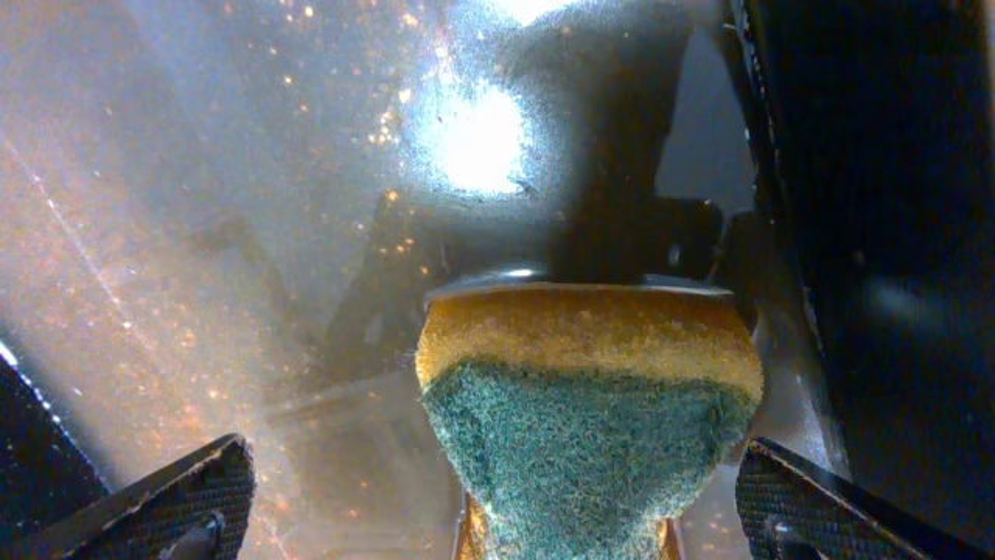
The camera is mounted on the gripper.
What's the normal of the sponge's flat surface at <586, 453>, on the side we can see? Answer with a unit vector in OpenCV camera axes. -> [-0.09, 0.34, -0.94]
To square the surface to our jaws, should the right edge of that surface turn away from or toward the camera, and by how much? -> turn it away from the camera by 5 deg
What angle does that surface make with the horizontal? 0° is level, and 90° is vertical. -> 3 deg
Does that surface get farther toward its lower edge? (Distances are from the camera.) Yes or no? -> yes
